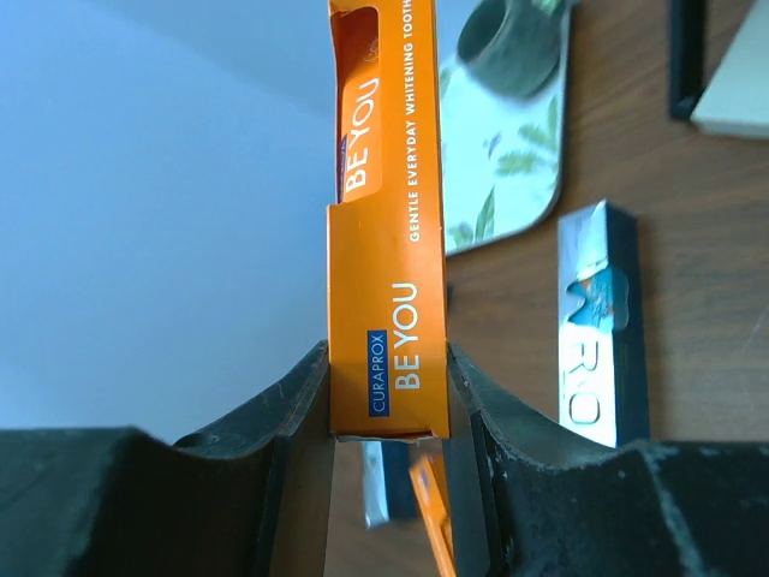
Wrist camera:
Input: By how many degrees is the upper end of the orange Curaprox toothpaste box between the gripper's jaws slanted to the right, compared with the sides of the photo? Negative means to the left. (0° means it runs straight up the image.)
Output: -1
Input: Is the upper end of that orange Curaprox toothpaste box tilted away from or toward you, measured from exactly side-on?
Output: Away.
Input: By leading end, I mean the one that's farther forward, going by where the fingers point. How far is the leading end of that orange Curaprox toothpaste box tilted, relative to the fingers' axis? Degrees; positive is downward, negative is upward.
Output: -27
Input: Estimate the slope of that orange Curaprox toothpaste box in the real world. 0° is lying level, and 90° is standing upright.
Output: 7°.
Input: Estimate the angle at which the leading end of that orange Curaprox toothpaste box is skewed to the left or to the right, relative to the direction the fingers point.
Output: 1° left.
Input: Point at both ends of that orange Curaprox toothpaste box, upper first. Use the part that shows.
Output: (379, 0) and (386, 439)
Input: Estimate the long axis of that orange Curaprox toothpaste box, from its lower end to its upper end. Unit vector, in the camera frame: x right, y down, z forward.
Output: (-0.02, -0.97, 0.23)
